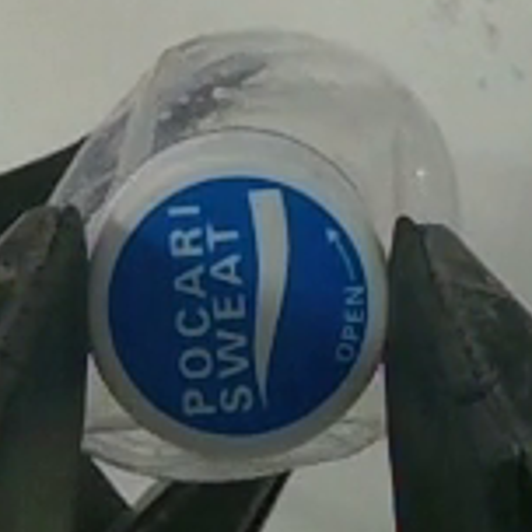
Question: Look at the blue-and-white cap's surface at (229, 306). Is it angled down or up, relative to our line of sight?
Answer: down

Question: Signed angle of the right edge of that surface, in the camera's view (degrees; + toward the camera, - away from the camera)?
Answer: 0

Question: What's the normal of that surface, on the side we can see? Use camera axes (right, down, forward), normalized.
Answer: (0.02, 0.14, -0.99)

